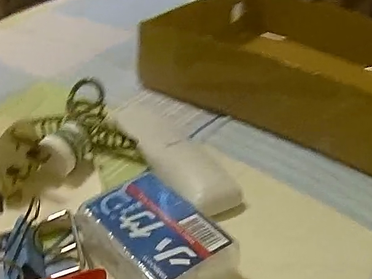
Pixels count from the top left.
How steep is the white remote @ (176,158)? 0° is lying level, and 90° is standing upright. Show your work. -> Ends: left (120,104); right (232,213)
Axis, right to left (right, down, forward): x=-0.50, y=-0.46, z=0.73
Up: x=0.04, y=-0.83, z=-0.56
Result: 3°
